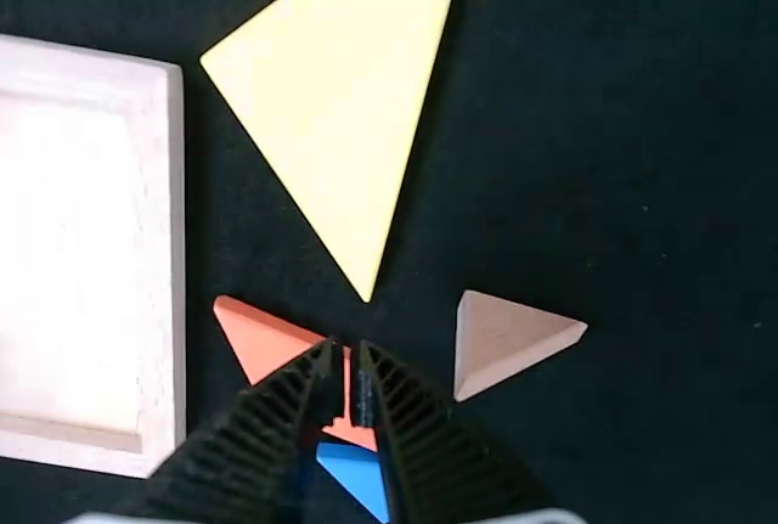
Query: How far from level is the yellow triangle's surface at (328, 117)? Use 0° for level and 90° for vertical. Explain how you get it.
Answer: Normal (right, down, forward): x=-0.05, y=0.40, z=-0.91
Up: x=0.00, y=0.40, z=-0.91
Result: 2°
